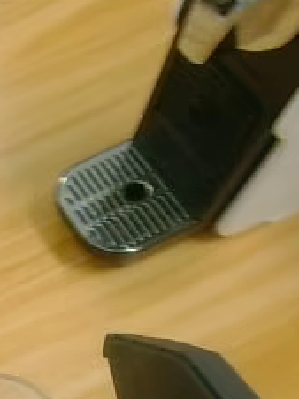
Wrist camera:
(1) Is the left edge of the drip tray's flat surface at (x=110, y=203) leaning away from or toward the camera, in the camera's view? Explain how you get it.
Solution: Normal (right, down, forward): (0.28, -0.58, -0.77)
Result: toward the camera
